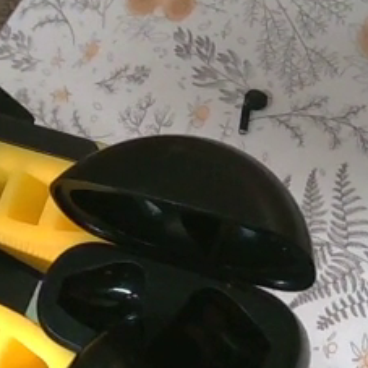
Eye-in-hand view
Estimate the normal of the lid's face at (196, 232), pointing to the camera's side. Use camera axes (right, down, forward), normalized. x=-0.32, y=0.78, z=-0.53
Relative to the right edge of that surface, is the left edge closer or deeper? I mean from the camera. deeper
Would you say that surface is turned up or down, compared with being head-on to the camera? down
